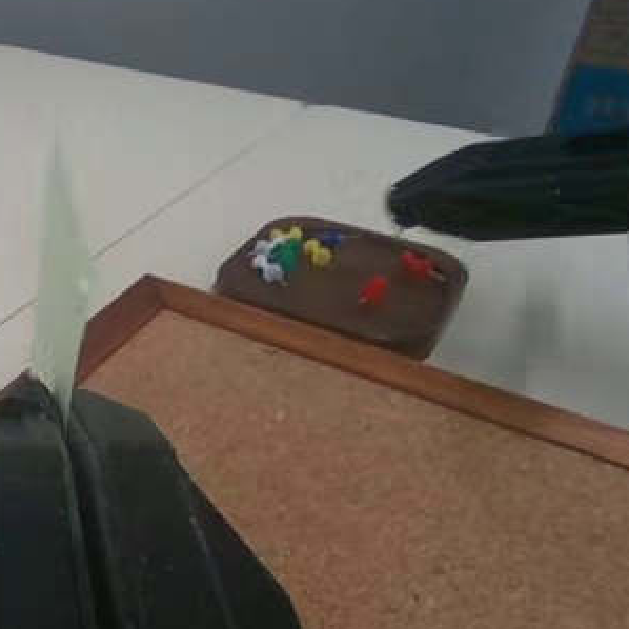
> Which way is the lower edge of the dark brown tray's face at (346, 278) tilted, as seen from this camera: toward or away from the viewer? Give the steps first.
Normal (right, down, forward): x=0.18, y=-0.83, z=-0.53
Result: toward the viewer
